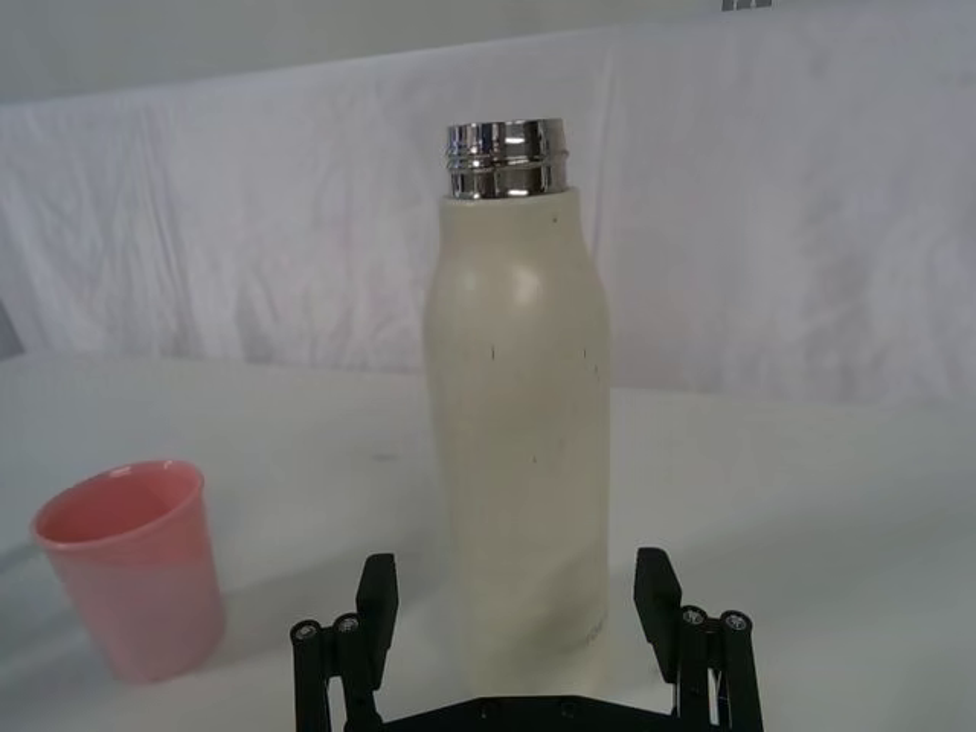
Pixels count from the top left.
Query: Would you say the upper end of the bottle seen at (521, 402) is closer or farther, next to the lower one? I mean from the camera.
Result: Closer
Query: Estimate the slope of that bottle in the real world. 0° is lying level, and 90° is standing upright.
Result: 86 degrees
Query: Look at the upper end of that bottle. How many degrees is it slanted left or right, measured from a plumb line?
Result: 1 degree left
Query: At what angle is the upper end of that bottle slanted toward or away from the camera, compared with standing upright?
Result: 4 degrees away from the camera
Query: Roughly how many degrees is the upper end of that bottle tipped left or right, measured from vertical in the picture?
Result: 4 degrees left
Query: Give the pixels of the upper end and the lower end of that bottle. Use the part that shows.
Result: (501, 121) and (541, 695)
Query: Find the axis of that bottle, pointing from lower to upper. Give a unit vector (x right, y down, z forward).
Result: [-0.08, -0.96, -0.28]
